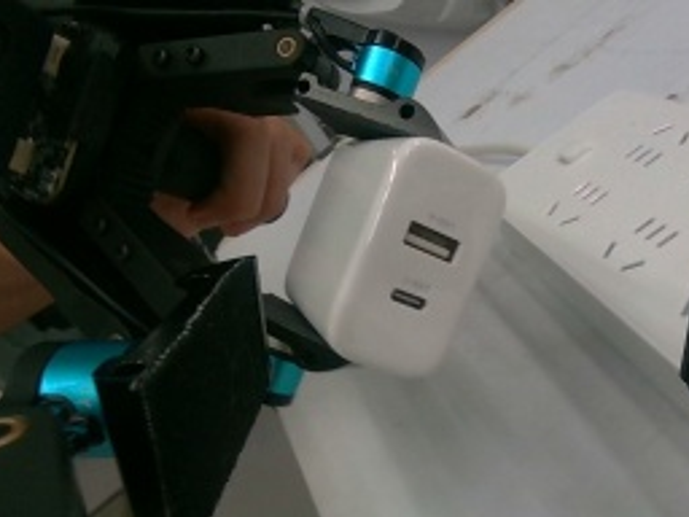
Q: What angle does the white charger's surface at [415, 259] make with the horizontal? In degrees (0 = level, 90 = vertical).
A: 76°.
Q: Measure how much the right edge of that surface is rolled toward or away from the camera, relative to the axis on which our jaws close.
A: Away from the camera by 16°.
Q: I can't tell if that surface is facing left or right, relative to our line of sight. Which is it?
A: Right.
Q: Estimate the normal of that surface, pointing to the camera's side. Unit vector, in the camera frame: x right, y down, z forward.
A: x=0.14, y=0.12, z=-0.98
